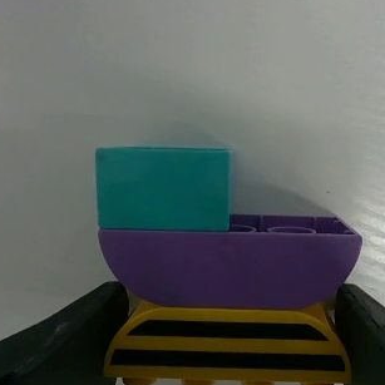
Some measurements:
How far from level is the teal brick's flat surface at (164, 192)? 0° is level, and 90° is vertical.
3 degrees

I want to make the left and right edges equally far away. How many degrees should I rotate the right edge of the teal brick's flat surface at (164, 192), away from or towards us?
turn it away from us by 9 degrees

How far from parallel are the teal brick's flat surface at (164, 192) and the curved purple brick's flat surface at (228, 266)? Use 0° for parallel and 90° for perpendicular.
2 degrees

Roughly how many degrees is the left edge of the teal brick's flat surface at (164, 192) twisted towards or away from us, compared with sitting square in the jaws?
towards us by 1 degree

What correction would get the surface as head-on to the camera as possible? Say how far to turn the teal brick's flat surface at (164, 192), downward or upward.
turn it upward by 5 degrees

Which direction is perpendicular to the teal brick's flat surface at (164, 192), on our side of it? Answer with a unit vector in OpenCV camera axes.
(-0.09, 0.08, -0.99)

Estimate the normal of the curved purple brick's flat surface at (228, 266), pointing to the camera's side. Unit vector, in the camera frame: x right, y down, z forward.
(-0.11, 0.11, -0.99)

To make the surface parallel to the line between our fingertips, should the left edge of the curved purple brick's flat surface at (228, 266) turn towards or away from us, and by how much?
turn it away from us by 1 degree

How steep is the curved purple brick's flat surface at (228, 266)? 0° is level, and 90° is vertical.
3 degrees

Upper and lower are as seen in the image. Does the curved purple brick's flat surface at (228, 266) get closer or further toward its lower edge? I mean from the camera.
further

